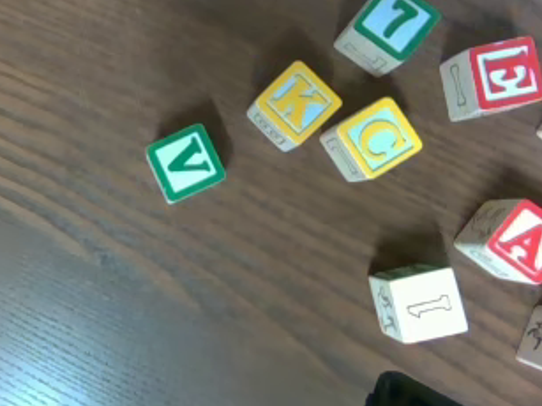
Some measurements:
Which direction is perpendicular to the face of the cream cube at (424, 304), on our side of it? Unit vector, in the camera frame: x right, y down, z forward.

(0.17, -0.01, -0.99)

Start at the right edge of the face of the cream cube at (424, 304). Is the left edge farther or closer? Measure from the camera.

Closer.

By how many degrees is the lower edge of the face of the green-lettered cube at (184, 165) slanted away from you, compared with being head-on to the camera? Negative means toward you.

-4

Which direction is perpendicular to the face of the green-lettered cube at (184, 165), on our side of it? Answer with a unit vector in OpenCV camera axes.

(0.18, -0.01, -0.98)

